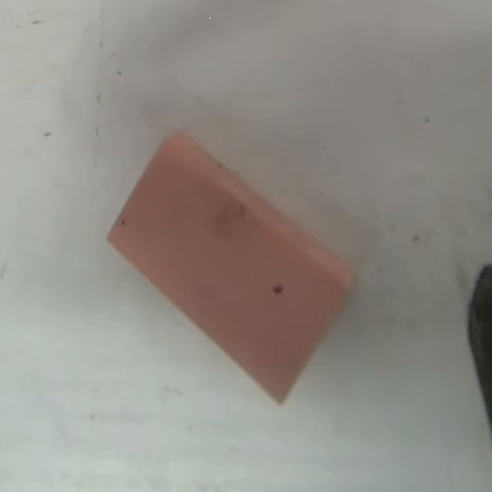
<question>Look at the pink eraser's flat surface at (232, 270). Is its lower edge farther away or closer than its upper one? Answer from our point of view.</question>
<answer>Farther away</answer>
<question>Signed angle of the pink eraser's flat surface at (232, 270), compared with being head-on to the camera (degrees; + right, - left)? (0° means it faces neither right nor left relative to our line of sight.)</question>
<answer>-17</answer>
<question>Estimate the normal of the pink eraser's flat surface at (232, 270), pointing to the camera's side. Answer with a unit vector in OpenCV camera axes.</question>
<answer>(-0.27, 0.19, -0.94)</answer>
